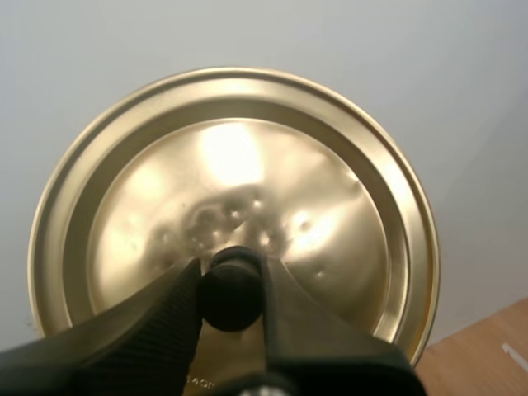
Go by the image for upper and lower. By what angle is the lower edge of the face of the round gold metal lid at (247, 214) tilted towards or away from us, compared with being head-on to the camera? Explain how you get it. Normal (right, down, forward): x=0.02, y=0.01, z=-1.00
Result: 3 degrees away
